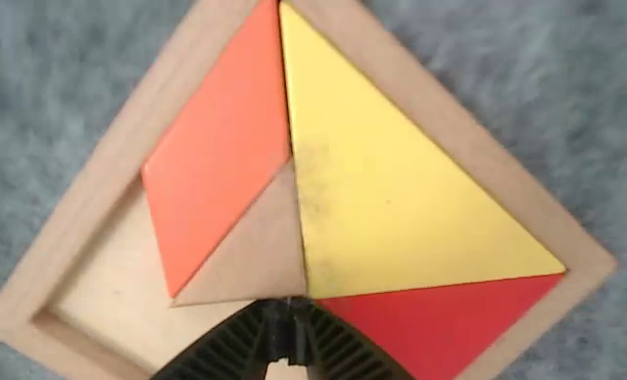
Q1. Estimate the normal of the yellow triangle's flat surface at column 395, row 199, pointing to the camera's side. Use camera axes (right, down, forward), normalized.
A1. [0.03, 0.23, -0.97]

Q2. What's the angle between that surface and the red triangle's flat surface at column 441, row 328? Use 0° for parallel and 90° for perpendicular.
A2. 0 degrees.

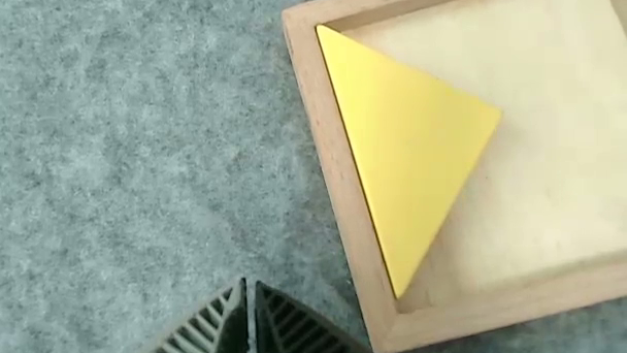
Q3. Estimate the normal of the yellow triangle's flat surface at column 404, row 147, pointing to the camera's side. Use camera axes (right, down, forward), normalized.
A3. [-0.08, -0.31, -0.95]

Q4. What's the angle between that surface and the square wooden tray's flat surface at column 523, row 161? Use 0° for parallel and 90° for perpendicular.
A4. 1 degree.

